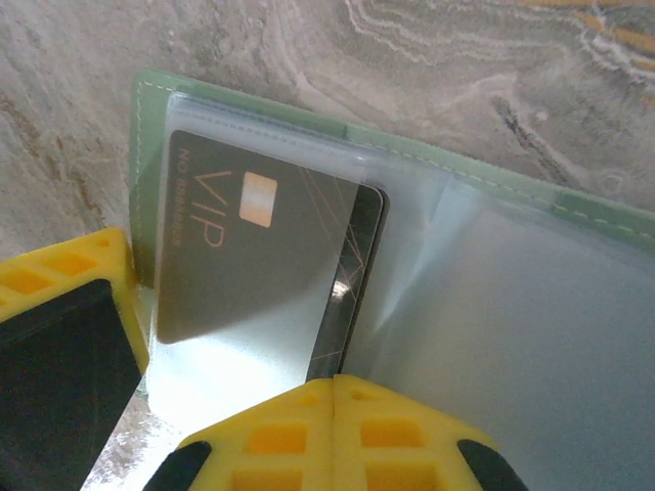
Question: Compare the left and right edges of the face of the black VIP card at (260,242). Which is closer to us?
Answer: Right.

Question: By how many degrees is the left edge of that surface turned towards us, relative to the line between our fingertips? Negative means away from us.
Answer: -22

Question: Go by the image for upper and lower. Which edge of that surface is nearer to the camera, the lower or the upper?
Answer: Upper.

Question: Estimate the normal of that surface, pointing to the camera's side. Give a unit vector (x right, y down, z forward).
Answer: x=-0.38, y=0.19, z=-0.90

